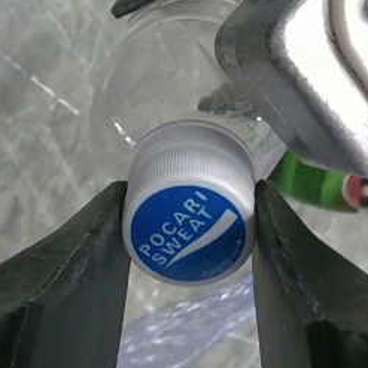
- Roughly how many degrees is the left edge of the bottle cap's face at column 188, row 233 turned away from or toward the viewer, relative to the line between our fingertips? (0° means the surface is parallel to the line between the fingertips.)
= Toward the viewer by 2°.
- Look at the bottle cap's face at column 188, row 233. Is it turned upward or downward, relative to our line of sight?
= Downward.
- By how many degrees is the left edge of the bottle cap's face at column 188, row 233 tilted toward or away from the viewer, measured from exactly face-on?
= Away from the viewer by 1°.
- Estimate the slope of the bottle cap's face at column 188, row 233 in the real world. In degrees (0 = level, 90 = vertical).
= 40°.
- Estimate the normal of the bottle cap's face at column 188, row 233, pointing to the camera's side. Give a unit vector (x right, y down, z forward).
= x=-0.02, y=0.43, z=-0.90
